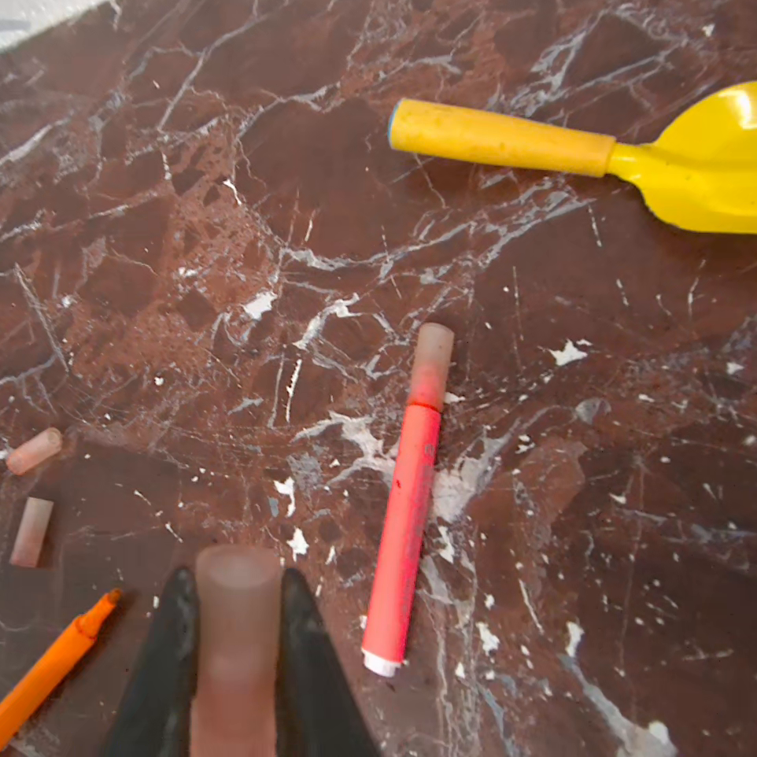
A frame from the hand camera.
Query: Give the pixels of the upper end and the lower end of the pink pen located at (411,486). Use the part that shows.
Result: (438,324) and (378,674)
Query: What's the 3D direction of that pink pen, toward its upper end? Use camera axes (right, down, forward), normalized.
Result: [0.22, -0.94, 0.25]
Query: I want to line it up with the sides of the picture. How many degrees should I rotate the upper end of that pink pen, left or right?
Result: Turn it 10 deg left.
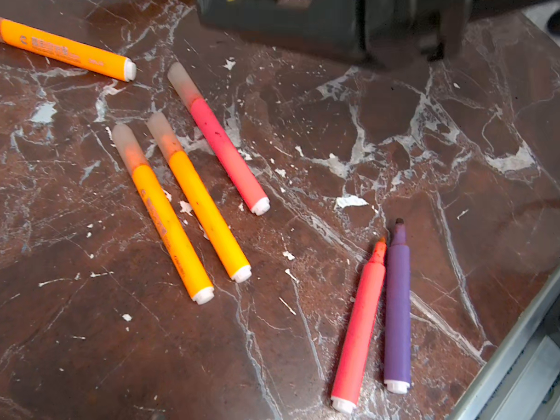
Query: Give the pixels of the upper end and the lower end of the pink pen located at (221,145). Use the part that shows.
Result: (171,65) and (264,213)
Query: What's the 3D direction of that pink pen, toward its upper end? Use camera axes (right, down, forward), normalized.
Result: [-0.55, -0.79, 0.27]
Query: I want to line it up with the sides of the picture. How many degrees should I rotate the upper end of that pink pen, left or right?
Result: Turn it 32 deg right.
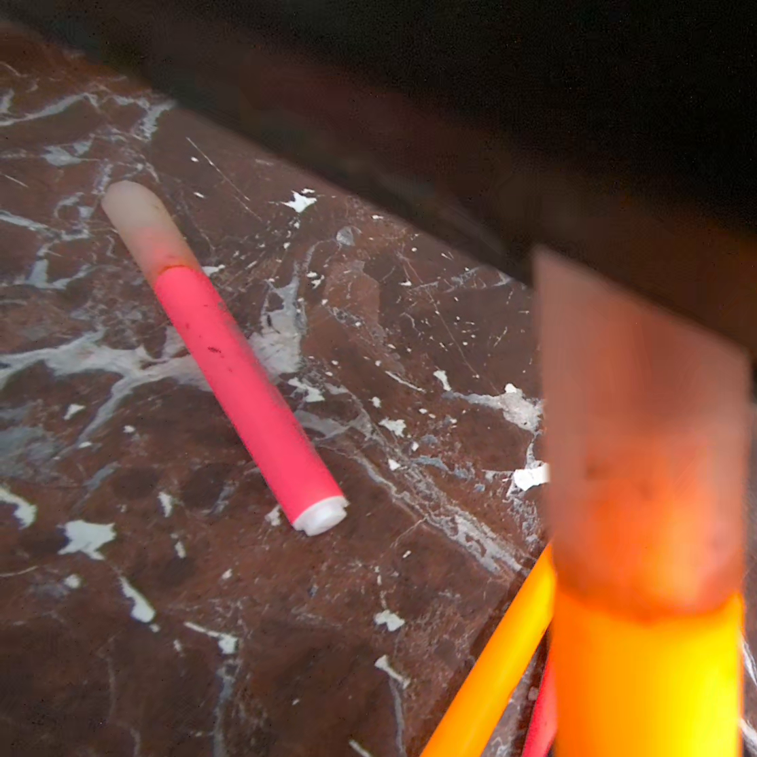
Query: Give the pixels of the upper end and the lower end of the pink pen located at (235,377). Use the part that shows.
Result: (115,182) and (328,529)
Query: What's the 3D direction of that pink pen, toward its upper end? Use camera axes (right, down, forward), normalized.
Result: [-0.46, -0.77, 0.44]
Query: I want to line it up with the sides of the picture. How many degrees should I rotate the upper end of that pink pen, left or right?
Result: Turn it 32 deg right.
